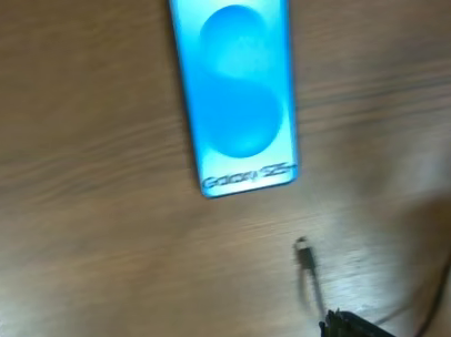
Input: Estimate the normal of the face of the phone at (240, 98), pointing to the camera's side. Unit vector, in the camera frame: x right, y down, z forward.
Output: (0.20, 0.26, -0.94)
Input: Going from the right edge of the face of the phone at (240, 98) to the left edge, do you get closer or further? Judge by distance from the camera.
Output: Closer
